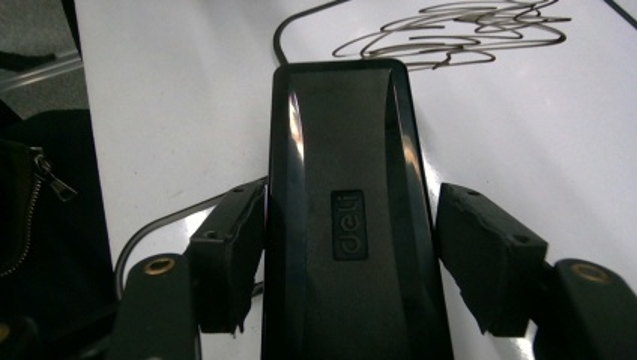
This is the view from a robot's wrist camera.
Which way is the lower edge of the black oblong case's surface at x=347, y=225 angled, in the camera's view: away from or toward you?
toward

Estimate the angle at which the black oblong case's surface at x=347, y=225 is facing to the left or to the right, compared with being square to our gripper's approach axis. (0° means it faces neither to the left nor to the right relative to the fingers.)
left by 6°

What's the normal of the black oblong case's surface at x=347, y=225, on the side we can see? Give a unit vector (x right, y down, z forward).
[-0.07, -0.41, -0.91]

